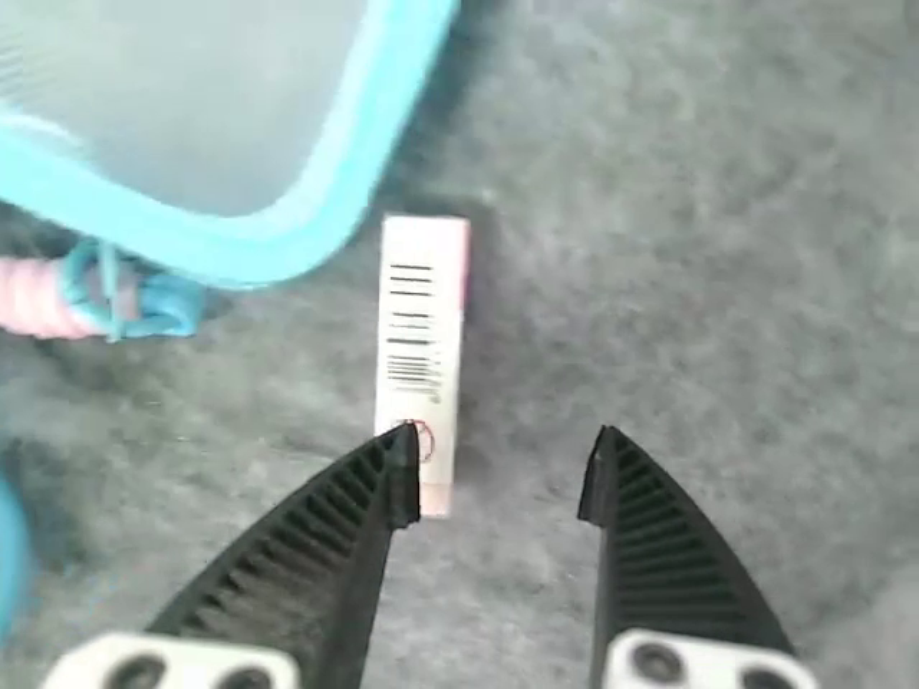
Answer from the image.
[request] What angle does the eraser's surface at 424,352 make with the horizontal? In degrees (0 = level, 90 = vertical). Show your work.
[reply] Normal (right, down, forward): (-0.05, 0.24, -0.97)
Up: (0.00, 0.15, -0.99)
Result: 6°
